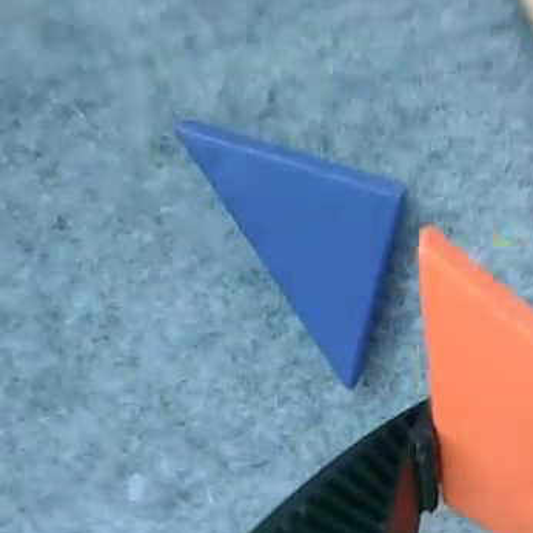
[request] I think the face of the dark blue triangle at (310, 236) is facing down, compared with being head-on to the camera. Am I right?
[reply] yes
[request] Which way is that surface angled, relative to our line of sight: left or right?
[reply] left
